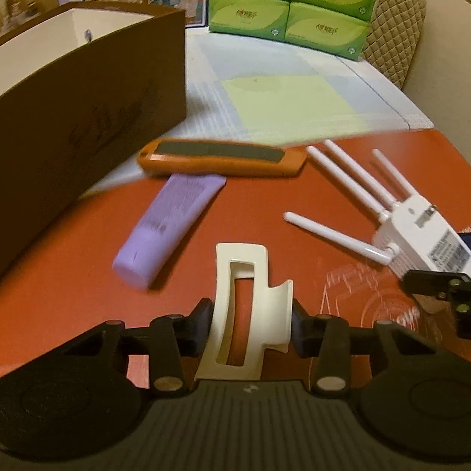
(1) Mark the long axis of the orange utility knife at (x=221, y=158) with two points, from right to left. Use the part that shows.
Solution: (x=305, y=165) and (x=137, y=155)
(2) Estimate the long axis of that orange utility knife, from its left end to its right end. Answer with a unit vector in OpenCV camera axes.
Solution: (0.99, 0.02, 0.16)
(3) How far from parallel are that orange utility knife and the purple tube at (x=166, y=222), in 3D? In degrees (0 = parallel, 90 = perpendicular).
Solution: 66 degrees
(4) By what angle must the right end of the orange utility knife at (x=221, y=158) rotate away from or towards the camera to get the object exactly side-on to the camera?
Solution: turn it towards the camera by 6 degrees
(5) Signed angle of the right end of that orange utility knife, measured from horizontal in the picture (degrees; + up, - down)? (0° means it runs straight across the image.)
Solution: -3
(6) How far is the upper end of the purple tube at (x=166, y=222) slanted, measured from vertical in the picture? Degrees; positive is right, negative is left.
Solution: 36
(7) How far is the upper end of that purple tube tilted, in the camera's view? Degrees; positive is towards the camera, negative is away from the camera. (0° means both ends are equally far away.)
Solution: -39
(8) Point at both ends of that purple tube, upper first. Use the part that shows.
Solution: (x=210, y=165) and (x=125, y=281)
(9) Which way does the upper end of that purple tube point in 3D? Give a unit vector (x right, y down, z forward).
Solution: (0.32, -0.68, 0.66)
